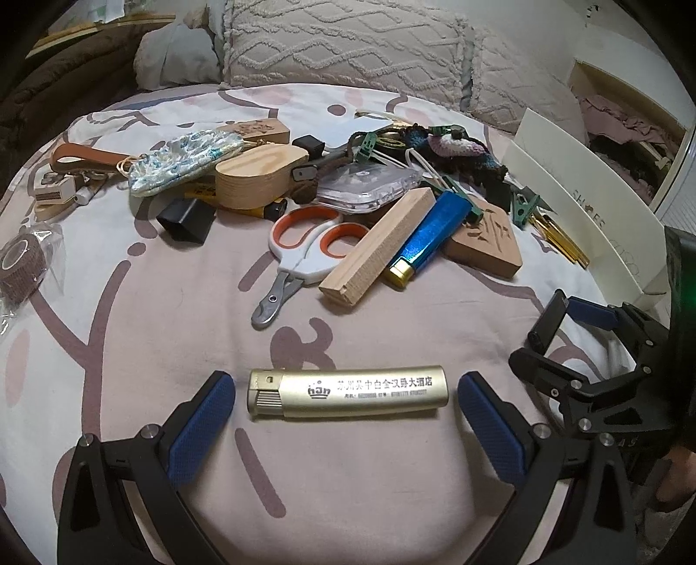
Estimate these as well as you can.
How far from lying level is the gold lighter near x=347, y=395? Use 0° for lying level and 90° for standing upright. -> 2°
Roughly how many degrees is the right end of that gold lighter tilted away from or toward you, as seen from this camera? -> 9° away
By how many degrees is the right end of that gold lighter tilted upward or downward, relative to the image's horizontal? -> 2° up
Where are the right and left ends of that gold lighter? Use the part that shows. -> x=448, y=386 and x=246, y=394
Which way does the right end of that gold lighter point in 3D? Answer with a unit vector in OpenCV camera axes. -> [0.99, 0.02, 0.14]
